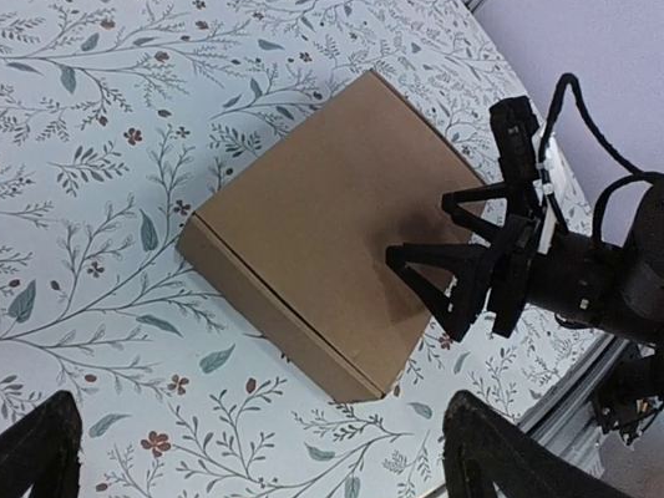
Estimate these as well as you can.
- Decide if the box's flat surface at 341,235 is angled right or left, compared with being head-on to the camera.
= right
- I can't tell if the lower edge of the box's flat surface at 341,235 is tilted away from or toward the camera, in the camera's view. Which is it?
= toward
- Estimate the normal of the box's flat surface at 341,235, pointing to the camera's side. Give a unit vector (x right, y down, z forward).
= x=0.47, y=-0.35, z=-0.81
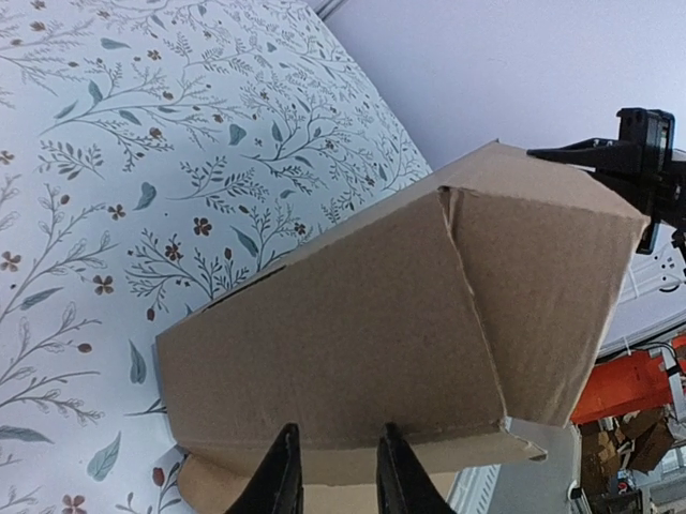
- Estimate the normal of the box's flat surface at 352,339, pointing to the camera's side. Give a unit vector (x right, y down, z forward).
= x=-0.60, y=-0.05, z=-0.80
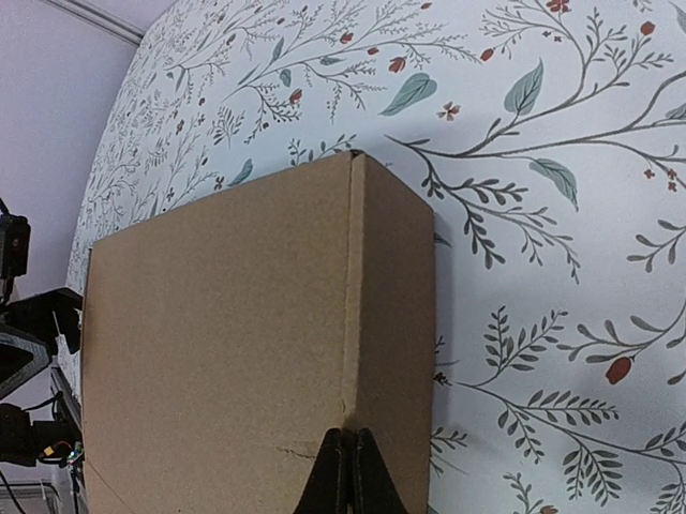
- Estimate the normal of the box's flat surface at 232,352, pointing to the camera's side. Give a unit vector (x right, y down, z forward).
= x=-0.54, y=-0.20, z=-0.82
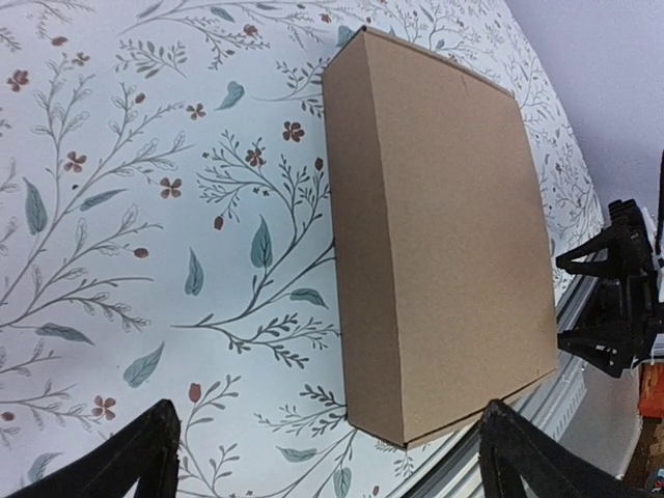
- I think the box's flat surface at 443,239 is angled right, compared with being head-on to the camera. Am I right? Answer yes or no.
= yes
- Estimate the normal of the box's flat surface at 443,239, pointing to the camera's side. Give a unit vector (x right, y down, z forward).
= x=0.46, y=-0.15, z=-0.88
